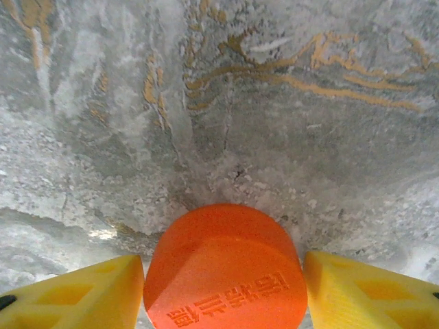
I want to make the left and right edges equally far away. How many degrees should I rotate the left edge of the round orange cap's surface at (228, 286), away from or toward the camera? Turn it 4 degrees away from the camera
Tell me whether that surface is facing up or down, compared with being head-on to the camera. Down
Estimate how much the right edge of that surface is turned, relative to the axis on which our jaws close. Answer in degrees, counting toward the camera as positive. -1
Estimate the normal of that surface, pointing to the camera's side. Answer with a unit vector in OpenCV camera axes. [0.02, 0.40, -0.92]
